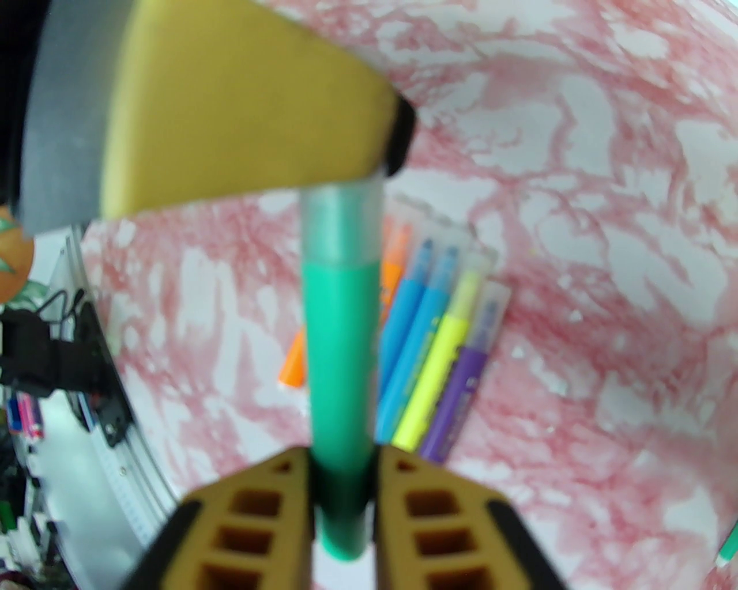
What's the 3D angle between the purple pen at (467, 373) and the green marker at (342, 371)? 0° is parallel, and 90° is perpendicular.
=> 30 deg
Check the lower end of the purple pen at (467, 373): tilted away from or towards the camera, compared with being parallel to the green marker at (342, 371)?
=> towards
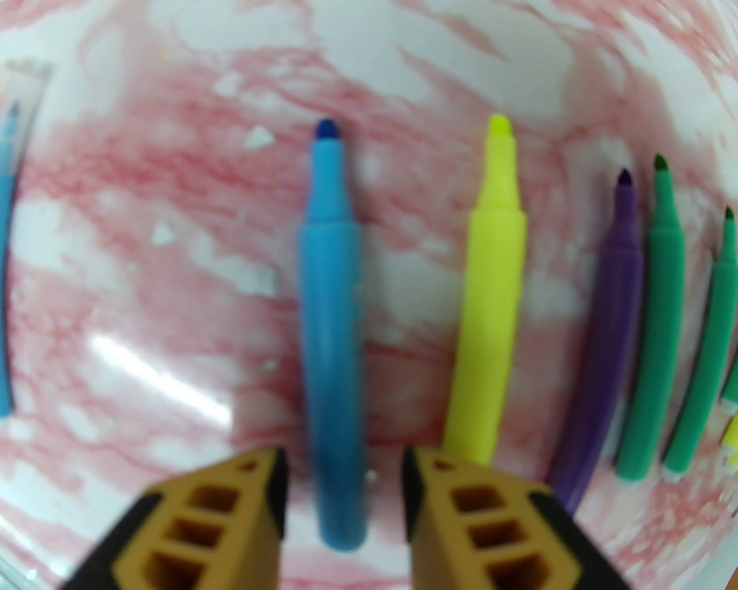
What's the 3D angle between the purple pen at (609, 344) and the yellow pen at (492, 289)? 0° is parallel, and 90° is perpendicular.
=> 3 deg
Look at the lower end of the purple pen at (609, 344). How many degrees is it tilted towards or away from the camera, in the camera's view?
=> 7 deg away
